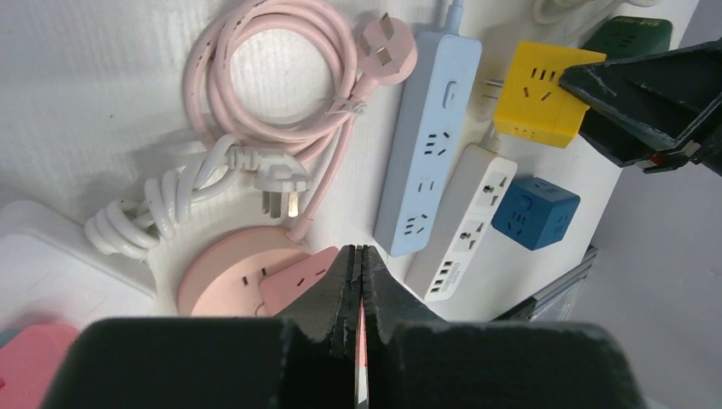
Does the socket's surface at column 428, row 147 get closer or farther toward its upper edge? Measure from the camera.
closer

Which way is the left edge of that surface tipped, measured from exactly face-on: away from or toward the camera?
toward the camera

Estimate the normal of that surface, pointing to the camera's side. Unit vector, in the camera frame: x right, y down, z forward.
[0.53, 0.46, -0.71]

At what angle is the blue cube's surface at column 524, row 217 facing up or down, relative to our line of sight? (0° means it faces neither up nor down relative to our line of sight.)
down by 10°

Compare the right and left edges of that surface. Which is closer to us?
the right edge

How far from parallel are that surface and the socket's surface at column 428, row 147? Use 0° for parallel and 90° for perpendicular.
88°

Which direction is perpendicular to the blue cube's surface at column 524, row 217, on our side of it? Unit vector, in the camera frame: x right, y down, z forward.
[-0.81, 0.12, -0.57]

